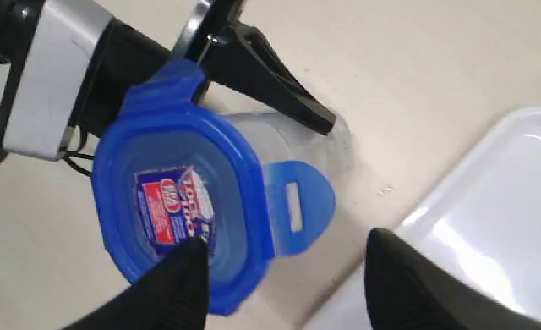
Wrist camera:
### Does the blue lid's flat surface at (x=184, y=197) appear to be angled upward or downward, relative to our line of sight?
Down.

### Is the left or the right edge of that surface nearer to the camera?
Right.

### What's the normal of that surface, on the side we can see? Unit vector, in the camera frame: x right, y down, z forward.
x=-0.36, y=0.09, z=-0.93

